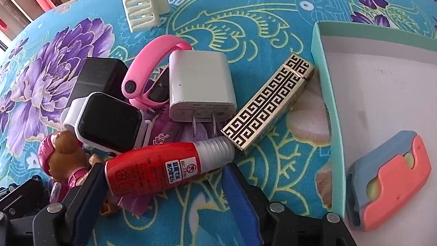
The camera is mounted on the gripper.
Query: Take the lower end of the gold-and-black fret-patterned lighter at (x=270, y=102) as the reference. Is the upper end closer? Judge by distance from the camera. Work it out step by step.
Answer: Ends: upper (x=306, y=58); lower (x=232, y=144)
Axis, lower to upper (right, down, forward): (0.70, -0.68, 0.22)
Result: no
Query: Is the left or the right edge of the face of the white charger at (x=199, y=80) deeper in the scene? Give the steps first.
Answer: Normal (right, down, forward): (0.25, -0.38, -0.89)
Result: the right edge
